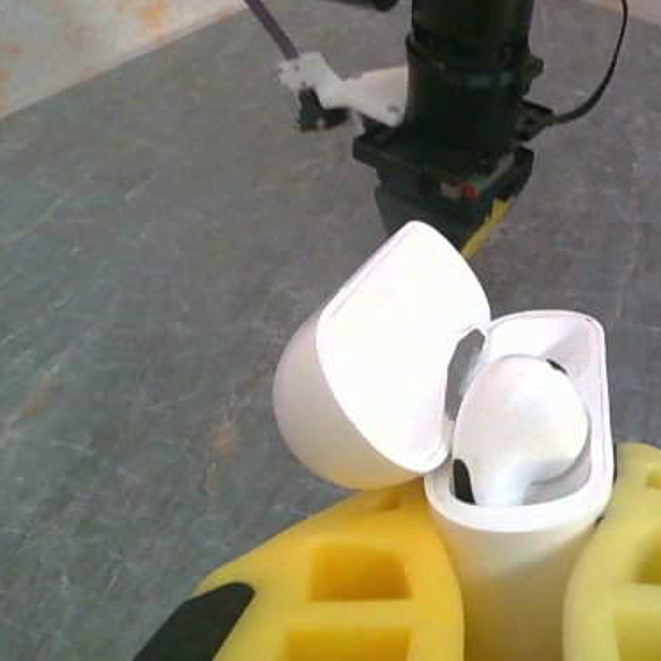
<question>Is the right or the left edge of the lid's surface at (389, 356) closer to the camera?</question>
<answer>left</answer>
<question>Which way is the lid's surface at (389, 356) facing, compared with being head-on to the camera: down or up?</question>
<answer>up</answer>
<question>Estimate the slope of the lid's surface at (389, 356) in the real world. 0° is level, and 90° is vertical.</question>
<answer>44°</answer>
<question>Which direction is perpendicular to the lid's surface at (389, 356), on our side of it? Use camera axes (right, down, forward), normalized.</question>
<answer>(0.60, -0.46, -0.65)</answer>
